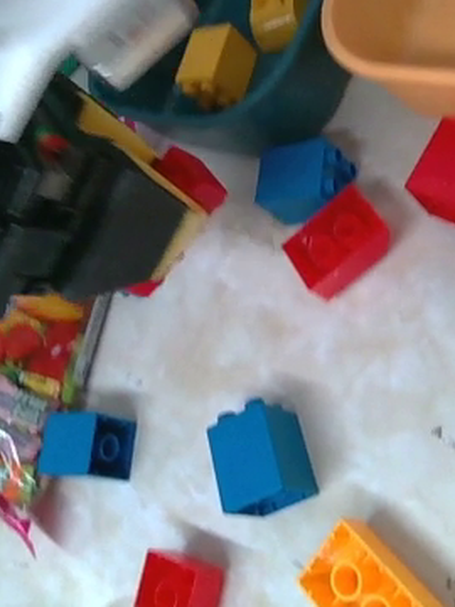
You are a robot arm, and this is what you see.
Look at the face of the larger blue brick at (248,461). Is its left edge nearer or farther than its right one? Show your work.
Normal (right, down, forward): x=-0.58, y=-0.29, z=-0.76
Result: Farther.
